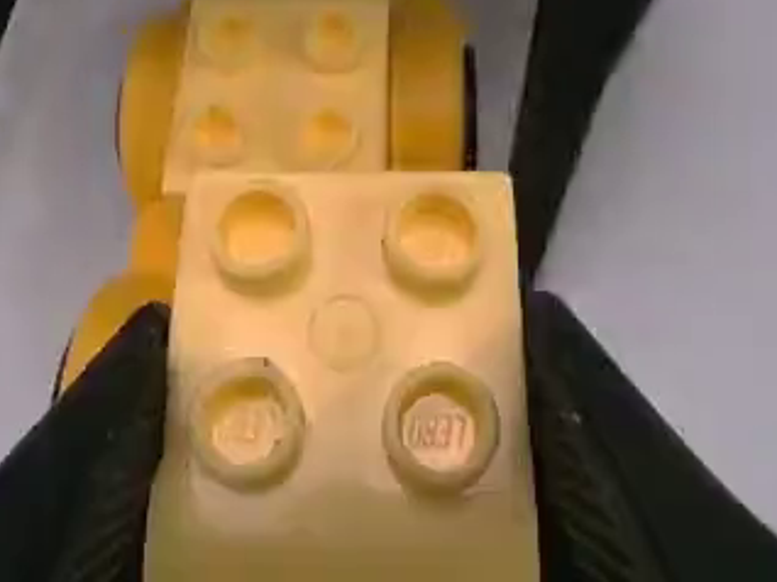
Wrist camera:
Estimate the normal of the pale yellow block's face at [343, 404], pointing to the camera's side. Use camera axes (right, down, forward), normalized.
[0.00, -0.23, -0.97]

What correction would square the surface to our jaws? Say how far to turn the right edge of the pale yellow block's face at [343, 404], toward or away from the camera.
Turn it 2° away from the camera.

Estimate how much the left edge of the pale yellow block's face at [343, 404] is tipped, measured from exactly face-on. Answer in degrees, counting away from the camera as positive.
2

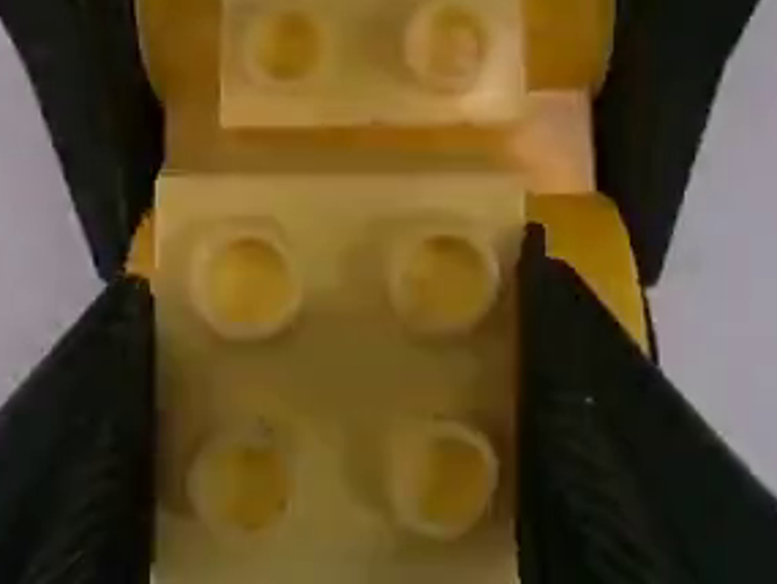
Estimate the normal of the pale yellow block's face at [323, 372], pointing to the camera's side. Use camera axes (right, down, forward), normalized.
[0.09, 0.13, -0.99]

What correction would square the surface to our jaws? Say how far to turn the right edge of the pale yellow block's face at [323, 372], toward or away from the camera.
Turn it 3° toward the camera.

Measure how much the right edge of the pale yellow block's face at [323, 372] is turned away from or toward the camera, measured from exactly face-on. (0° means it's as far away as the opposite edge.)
2° away.

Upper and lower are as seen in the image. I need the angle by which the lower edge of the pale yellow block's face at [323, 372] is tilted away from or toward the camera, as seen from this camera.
12° away.

